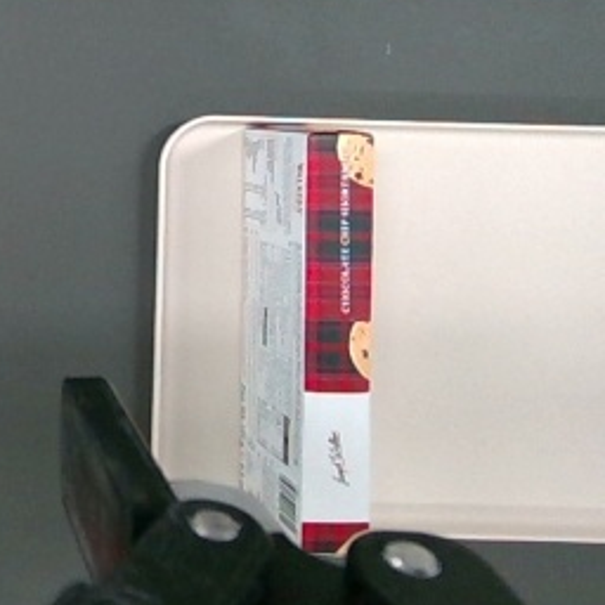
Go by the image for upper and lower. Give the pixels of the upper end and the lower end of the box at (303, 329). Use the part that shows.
(305, 128) and (300, 549)
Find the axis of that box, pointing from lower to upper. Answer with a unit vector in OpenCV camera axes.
[0.05, -0.99, -0.16]
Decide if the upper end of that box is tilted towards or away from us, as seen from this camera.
towards
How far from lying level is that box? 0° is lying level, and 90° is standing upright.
1 degree
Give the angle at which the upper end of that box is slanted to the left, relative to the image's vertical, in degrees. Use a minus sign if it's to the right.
-1
